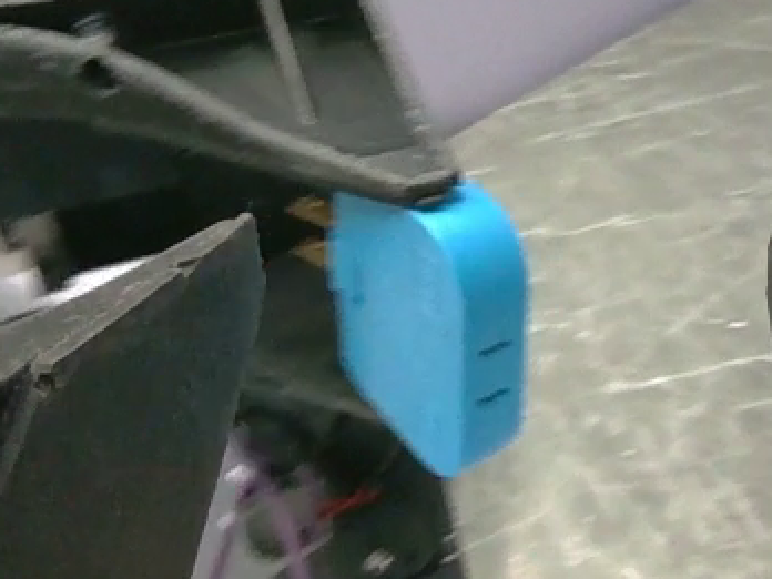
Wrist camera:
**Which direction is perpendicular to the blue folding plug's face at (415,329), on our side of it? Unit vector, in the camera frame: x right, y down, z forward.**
(-0.86, 0.34, -0.39)

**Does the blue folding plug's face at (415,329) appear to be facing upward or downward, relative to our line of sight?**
Down

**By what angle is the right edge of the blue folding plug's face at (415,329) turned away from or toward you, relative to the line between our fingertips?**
Toward by 50 degrees

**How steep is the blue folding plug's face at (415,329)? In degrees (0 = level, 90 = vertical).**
59 degrees

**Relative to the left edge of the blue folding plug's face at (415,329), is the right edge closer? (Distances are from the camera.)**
Yes

